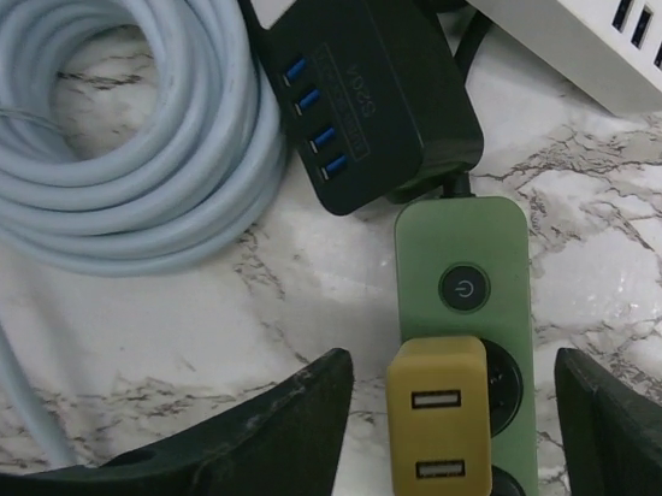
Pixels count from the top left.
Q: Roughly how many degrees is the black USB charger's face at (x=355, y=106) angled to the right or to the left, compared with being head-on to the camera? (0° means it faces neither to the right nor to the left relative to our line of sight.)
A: 41° left.
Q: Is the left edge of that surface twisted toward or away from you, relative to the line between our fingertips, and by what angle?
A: 28° away.
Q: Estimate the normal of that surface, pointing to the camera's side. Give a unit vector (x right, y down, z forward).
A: x=-0.68, y=0.19, z=-0.70
